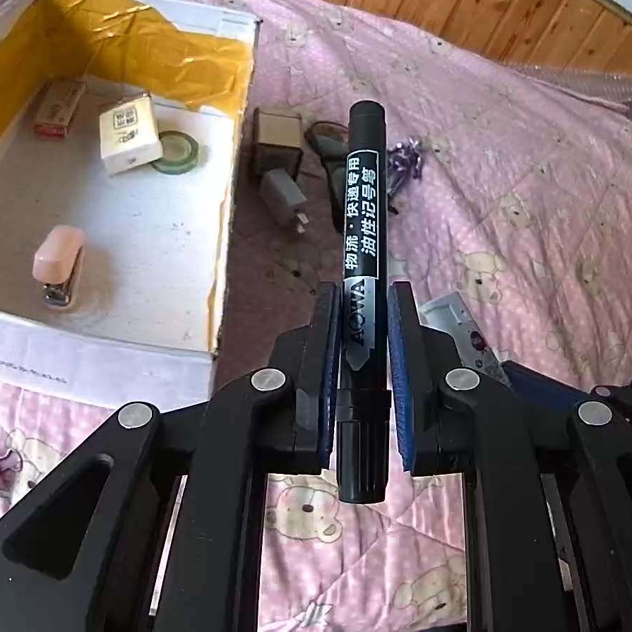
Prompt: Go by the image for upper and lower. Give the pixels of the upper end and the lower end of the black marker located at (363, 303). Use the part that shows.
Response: (364, 101) and (362, 503)

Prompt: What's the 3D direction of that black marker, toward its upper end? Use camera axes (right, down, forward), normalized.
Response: x=0.05, y=-0.97, z=0.24

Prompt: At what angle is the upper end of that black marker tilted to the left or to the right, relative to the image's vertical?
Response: 0°

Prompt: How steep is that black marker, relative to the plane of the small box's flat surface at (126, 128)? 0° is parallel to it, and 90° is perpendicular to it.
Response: 6°

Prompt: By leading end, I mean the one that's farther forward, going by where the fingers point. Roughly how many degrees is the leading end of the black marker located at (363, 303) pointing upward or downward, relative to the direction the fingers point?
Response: upward by 43°

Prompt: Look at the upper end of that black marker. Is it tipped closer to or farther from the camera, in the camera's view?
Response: farther from the camera

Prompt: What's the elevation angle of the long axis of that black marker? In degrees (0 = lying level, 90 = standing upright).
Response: 13°

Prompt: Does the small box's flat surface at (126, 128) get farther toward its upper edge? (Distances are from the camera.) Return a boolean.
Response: true

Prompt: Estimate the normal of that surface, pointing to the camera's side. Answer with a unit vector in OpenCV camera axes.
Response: x=0.05, y=-0.34, z=-0.94

